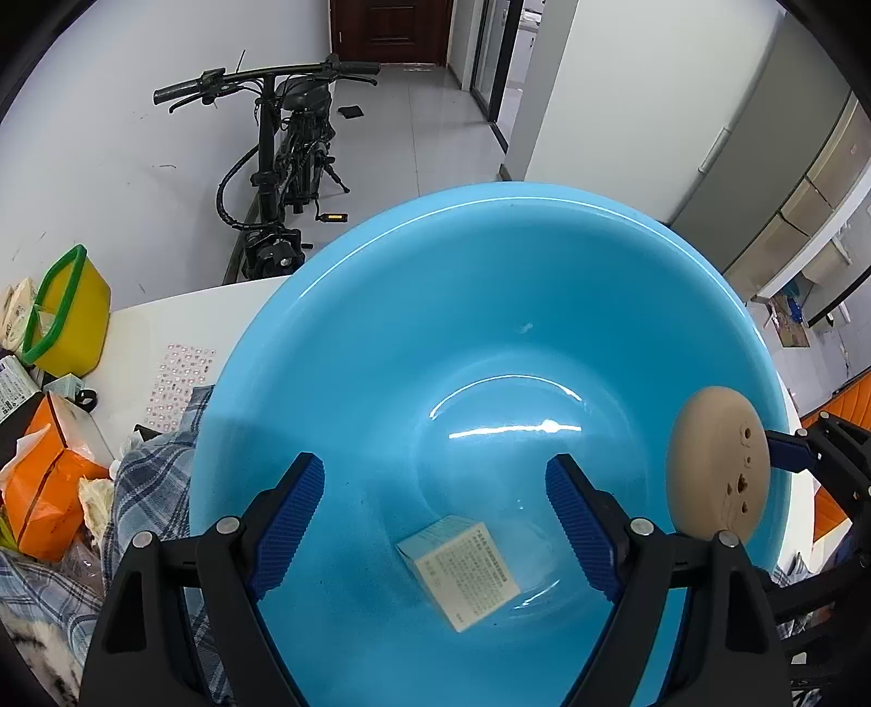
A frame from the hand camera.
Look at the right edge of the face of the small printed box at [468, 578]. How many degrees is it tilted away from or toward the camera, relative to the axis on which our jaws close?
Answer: Away by 9 degrees
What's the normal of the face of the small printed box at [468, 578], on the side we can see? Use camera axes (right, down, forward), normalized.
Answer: [0.17, -0.33, -0.93]
